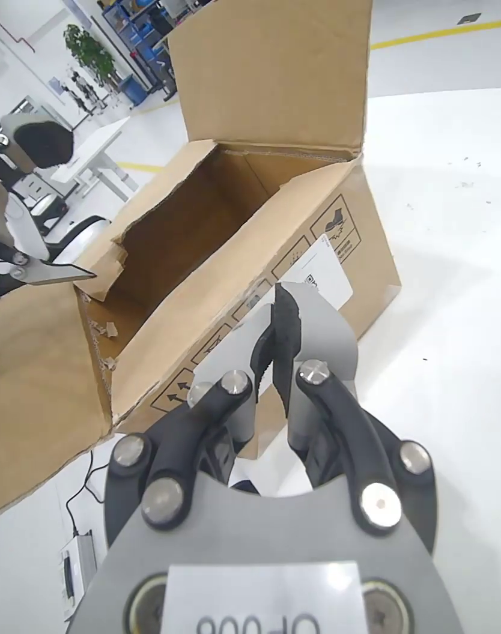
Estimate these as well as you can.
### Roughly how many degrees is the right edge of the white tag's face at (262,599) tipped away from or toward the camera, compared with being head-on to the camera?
0 deg

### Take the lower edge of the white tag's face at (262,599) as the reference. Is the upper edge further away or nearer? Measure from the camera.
further away

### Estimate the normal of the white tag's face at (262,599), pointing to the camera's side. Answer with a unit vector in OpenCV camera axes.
x=-0.02, y=-0.85, z=-0.53

